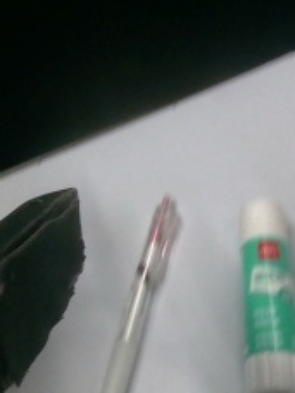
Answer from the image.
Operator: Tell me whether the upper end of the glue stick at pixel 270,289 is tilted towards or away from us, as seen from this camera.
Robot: away from us
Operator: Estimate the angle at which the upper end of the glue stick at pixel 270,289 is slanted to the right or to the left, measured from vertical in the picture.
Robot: to the left by 6°
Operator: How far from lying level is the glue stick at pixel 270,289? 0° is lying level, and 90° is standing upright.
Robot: 1°
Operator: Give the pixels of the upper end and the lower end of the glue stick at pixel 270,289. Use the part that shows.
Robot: 260,198 and 280,392
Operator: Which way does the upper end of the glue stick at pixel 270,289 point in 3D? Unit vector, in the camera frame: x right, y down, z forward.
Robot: (0.12, -0.75, 0.65)
